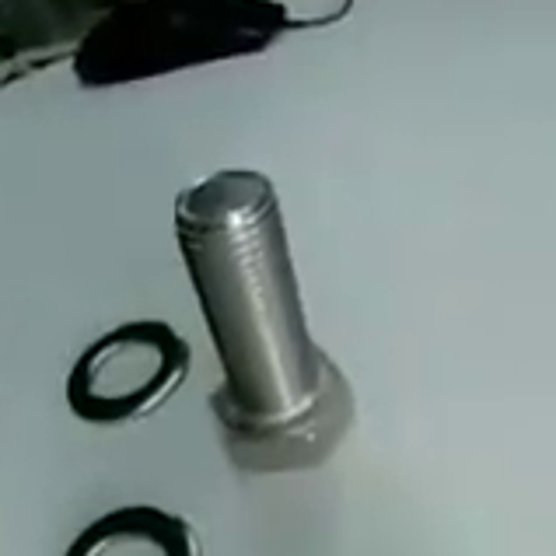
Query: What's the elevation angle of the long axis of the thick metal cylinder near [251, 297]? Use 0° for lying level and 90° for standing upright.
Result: 90 degrees
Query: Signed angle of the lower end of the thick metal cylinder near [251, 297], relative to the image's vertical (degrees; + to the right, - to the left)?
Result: 17
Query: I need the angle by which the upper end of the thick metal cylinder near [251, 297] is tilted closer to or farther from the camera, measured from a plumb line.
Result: 0 degrees
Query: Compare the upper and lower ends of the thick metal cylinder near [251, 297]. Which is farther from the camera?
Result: lower
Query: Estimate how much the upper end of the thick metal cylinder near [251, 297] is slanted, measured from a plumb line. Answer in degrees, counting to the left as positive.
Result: 0
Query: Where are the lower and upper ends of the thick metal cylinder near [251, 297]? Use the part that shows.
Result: [288, 421] and [215, 173]
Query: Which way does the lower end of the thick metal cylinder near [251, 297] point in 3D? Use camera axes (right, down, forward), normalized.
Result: x=0.20, y=0.77, z=0.61
